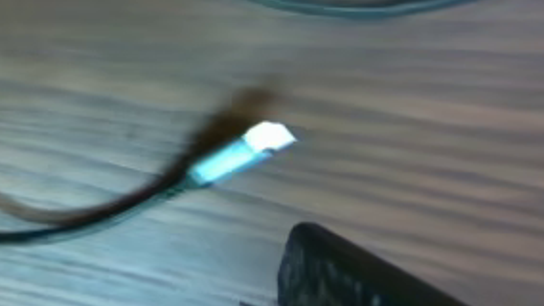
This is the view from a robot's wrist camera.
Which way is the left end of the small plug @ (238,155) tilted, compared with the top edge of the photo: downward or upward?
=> down
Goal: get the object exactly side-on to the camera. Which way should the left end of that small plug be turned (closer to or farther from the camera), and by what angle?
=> turn it closer to the camera by 21°
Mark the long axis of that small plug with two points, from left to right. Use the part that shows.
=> (190,181) and (288,128)
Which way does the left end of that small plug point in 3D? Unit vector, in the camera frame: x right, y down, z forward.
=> x=-0.82, y=0.48, z=0.32
